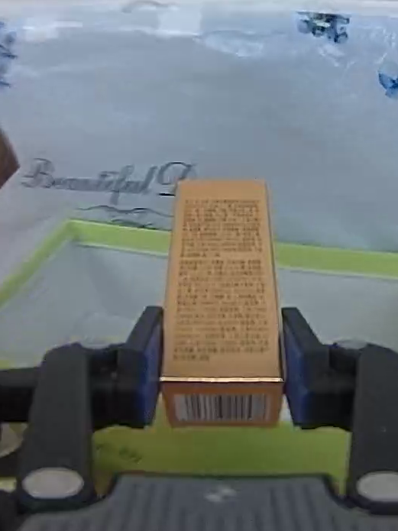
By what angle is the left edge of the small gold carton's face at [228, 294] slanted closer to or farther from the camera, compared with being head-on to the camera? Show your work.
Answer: Normal (right, down, forward): [-0.06, -0.70, -0.72]
Result: 2° farther.
